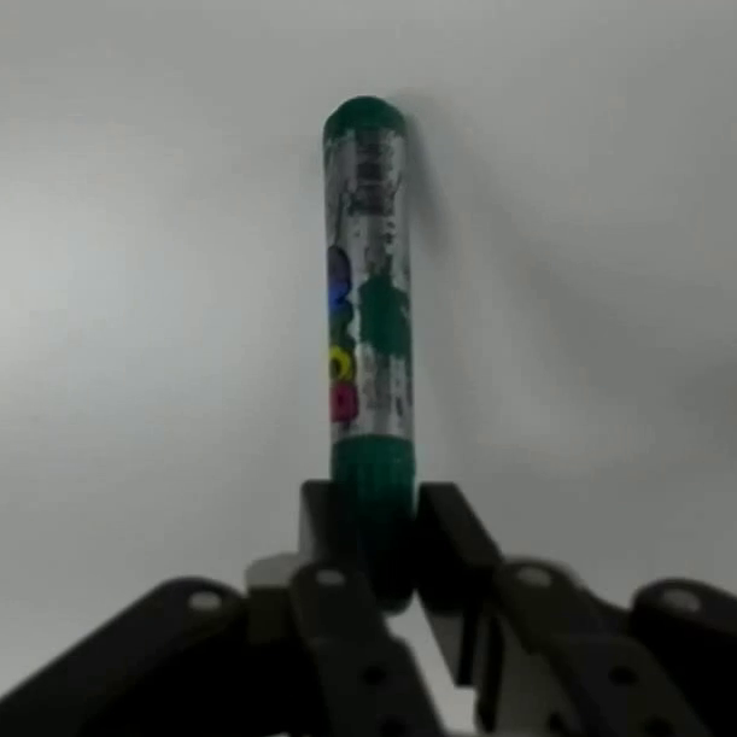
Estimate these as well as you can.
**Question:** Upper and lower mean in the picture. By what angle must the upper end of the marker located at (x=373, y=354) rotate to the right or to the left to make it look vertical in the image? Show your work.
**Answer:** Ends: upper (x=363, y=96); lower (x=382, y=598)
Result: Turn it 2° right

